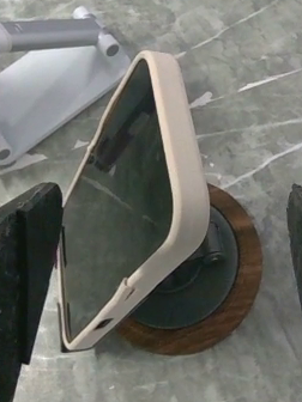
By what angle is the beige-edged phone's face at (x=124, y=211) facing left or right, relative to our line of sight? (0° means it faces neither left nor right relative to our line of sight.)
left by 71 degrees
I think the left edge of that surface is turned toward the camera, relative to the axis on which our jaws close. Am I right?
no
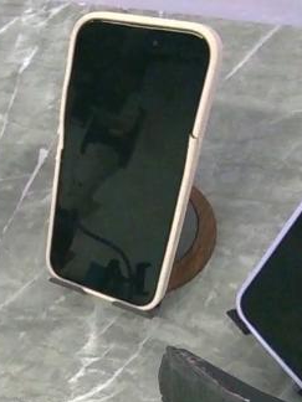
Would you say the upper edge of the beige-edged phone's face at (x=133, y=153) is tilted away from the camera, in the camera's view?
no
